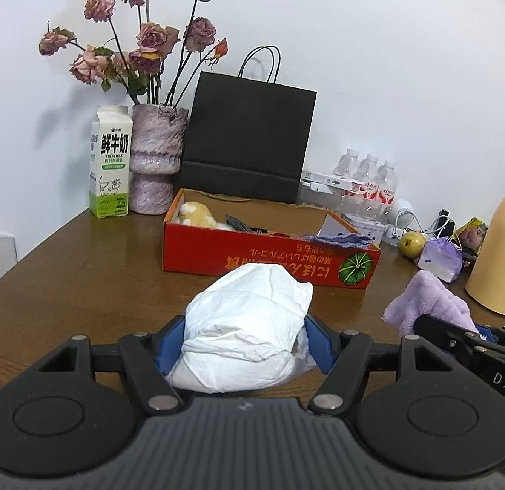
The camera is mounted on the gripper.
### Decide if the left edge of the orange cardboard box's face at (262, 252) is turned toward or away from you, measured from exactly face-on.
Toward

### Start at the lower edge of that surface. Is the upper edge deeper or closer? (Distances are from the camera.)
Closer

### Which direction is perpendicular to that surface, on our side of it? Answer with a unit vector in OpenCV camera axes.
x=0.12, y=0.43, z=-0.89

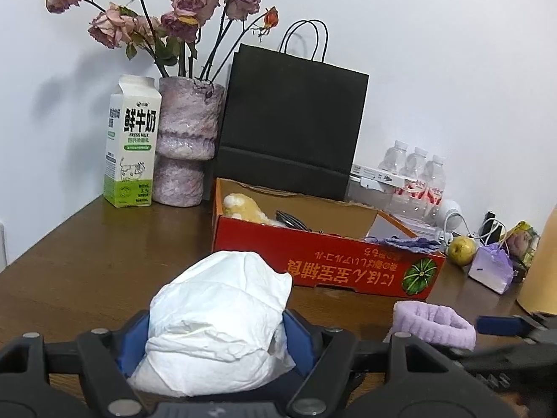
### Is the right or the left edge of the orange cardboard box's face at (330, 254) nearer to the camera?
Left

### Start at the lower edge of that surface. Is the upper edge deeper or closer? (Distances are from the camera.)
Closer

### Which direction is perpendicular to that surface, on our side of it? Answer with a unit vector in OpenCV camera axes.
x=0.17, y=0.33, z=-0.93

